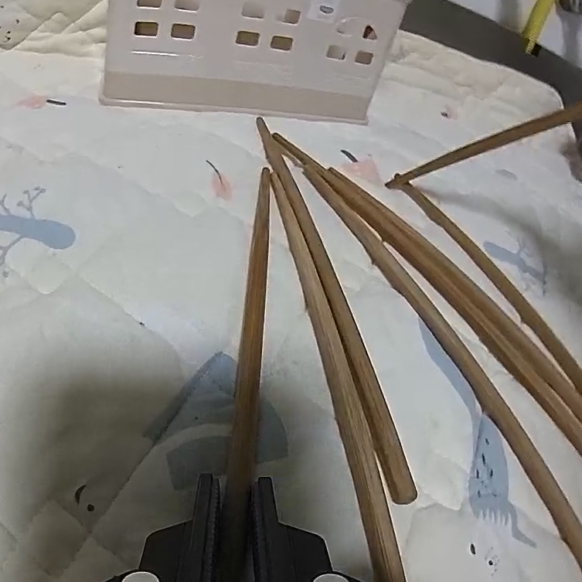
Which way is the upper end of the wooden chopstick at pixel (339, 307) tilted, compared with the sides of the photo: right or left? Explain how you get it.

Ends: upper (257, 118); lower (407, 503)
Result: Left

